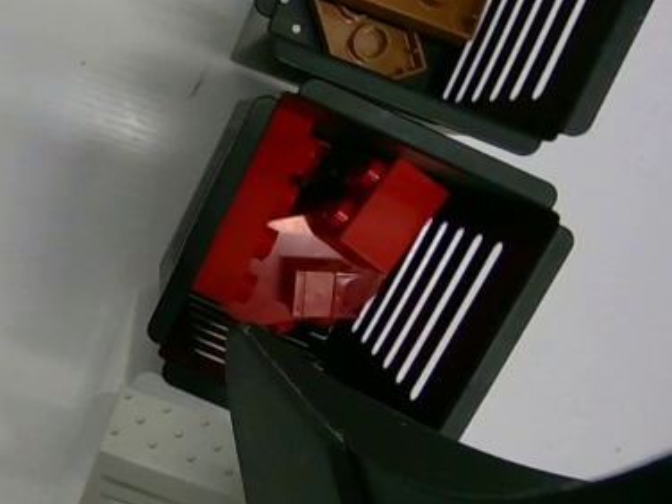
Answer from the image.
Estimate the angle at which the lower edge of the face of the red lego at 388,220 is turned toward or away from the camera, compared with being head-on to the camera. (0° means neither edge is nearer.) Away by 6°
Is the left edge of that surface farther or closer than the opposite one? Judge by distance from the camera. Closer
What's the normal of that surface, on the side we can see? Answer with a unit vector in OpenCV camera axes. (0.18, 0.15, -0.97)
